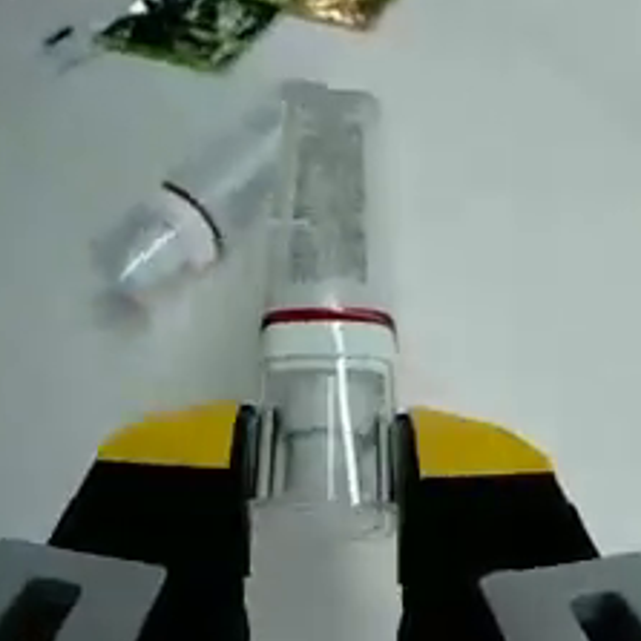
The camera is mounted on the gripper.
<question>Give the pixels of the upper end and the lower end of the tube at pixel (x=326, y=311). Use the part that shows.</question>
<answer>(x=323, y=84) and (x=328, y=536)</answer>
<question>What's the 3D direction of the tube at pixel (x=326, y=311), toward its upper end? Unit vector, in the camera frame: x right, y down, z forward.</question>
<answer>(0.00, -0.86, 0.51)</answer>
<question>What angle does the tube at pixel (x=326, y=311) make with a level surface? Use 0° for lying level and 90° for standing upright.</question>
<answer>2°</answer>
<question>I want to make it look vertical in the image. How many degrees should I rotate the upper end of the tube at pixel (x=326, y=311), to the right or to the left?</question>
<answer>Turn it right by 1°</answer>
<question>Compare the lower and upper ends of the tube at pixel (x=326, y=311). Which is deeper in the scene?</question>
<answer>Upper</answer>
